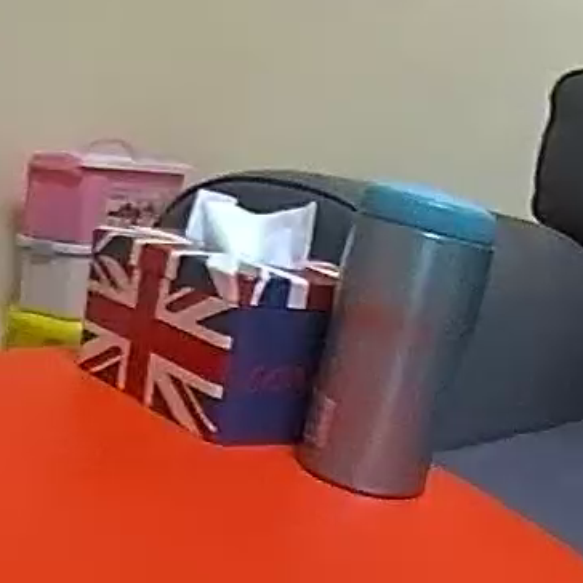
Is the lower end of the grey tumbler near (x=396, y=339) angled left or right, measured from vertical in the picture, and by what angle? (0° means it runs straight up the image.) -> 16° left.
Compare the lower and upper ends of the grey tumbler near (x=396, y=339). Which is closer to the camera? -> Upper.
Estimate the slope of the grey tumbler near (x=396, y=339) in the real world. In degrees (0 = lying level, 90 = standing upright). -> 89°.
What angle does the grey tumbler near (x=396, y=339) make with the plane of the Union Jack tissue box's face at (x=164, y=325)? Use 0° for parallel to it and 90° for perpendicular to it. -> 2°.
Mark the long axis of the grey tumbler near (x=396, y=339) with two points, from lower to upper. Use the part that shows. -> (x=353, y=489) and (x=439, y=192)
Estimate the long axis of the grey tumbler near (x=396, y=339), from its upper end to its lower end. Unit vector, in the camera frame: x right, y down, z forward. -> (-0.22, 0.96, 0.15)
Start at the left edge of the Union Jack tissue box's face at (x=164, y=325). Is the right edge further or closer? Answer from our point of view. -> Closer.
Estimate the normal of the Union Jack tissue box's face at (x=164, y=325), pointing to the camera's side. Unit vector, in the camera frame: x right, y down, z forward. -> (-0.79, -0.06, -0.61)
